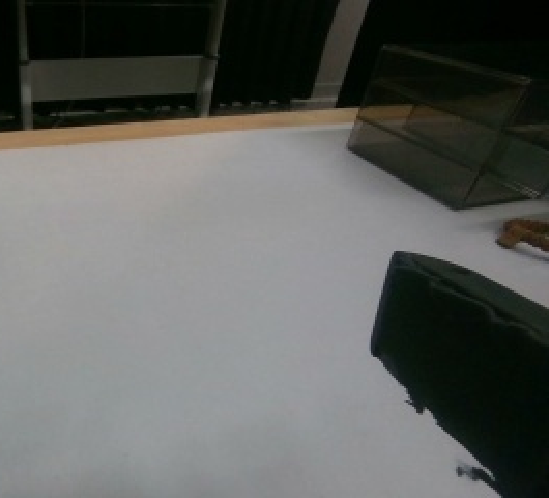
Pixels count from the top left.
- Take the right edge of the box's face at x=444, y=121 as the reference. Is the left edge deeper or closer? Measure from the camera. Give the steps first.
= Normal (right, down, forward): (-0.79, 0.13, -0.59)
Result: deeper
